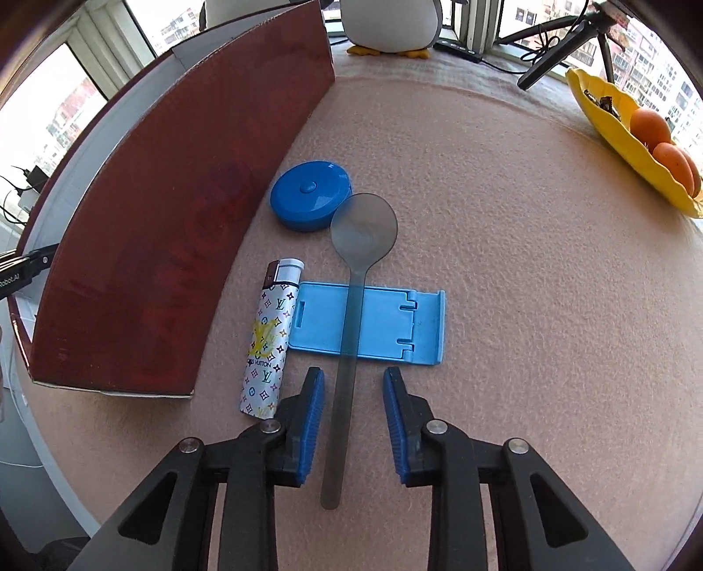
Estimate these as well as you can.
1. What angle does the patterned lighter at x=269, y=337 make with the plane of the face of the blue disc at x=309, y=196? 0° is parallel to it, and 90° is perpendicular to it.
0 deg.
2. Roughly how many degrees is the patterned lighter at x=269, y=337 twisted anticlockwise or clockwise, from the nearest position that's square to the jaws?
Clockwise by 10 deg.
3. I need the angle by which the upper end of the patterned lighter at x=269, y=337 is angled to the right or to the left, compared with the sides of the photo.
Right by 11 deg.
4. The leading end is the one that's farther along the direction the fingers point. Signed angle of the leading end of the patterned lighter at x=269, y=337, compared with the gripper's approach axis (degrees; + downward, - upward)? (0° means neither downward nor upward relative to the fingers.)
-60
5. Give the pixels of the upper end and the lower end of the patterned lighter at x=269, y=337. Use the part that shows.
x=288, y=257 and x=256, y=417
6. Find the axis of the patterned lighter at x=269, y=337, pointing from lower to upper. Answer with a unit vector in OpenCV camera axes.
x=0.15, y=-0.93, z=0.33
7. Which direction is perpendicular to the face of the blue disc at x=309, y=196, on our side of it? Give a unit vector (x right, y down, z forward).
x=-0.11, y=-0.34, z=-0.93
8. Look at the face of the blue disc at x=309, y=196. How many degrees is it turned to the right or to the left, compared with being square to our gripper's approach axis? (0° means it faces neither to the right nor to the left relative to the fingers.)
Left by 7 deg.
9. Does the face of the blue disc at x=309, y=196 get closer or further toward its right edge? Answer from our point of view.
Closer.
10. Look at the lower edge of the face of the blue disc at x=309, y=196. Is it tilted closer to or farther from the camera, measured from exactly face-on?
Closer.
